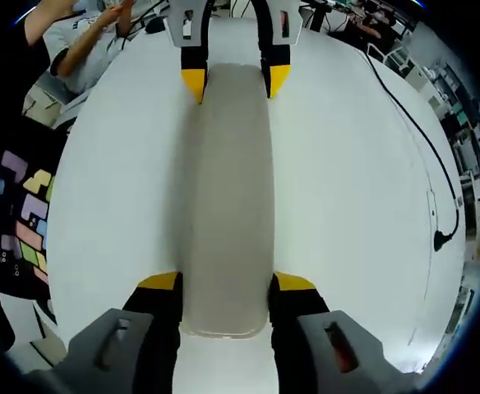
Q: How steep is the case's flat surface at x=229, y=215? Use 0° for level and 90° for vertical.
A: 3 degrees
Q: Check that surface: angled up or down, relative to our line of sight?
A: Up
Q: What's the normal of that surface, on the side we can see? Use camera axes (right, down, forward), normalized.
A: [0.10, -0.30, -0.95]
